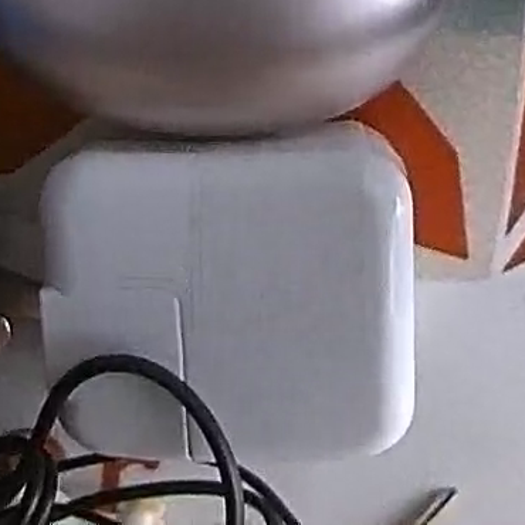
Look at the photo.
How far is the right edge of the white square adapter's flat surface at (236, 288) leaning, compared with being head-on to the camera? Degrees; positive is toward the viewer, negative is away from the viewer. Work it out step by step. Normal (right, down, forward): x=-0.03, y=0.26, z=-0.96
Result: 3
